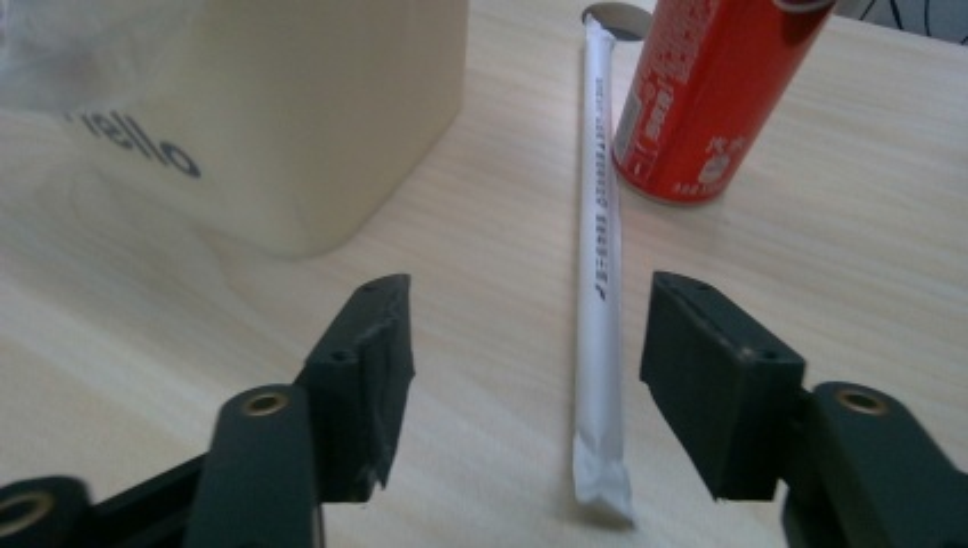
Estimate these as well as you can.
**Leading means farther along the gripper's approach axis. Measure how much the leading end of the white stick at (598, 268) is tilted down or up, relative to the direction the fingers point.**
38° up

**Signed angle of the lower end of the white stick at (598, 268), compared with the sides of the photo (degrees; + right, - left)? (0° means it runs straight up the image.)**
0

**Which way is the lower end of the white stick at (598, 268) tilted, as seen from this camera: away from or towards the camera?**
towards

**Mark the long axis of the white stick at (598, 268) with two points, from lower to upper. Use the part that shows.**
(600, 518) and (596, 16)

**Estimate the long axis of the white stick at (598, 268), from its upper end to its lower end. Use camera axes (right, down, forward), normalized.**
(-0.12, 0.82, -0.55)

